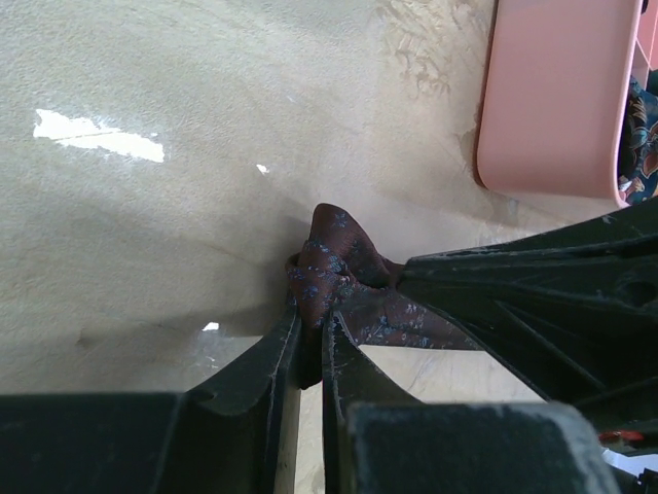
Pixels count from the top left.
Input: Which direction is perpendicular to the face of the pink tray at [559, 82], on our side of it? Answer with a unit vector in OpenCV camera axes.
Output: [-0.81, -0.07, -0.58]
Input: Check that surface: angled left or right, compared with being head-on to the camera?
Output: left
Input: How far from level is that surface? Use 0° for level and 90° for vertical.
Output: 83 deg
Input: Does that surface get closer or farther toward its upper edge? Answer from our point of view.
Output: farther
